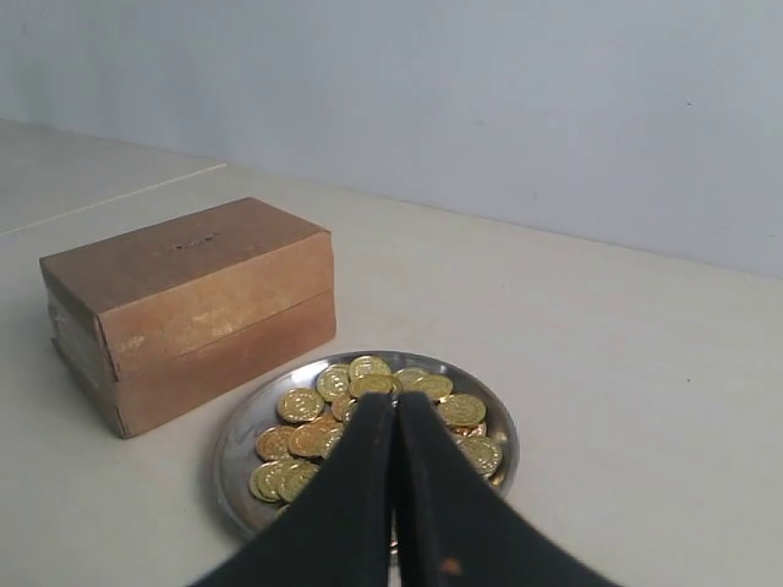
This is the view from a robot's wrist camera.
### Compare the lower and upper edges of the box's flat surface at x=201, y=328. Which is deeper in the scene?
Lower.

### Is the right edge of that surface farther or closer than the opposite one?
Farther.

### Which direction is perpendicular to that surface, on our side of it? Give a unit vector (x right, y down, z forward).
[0.68, 0.32, -0.66]

